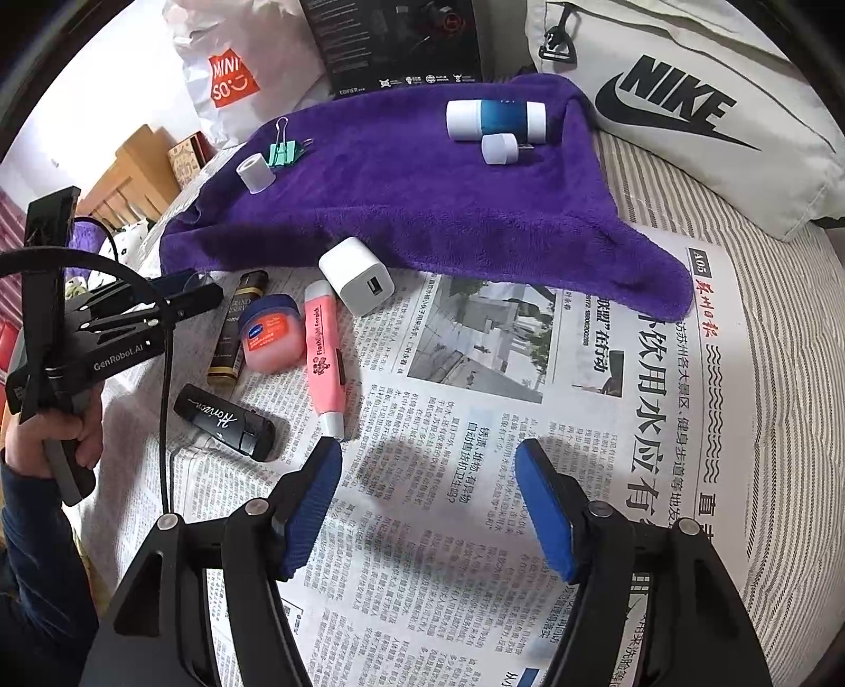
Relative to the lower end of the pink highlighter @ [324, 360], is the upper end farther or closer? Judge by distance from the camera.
farther
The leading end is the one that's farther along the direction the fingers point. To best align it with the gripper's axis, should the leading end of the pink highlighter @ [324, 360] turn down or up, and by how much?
turn it 49° down
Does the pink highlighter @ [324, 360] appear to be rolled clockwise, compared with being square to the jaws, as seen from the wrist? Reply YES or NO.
NO
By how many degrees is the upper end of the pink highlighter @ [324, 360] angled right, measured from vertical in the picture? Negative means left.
-5
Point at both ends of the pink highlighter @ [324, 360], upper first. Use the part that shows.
[319, 280] and [334, 440]
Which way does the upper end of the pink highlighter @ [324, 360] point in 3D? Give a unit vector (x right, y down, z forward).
(-0.22, -0.85, 0.48)
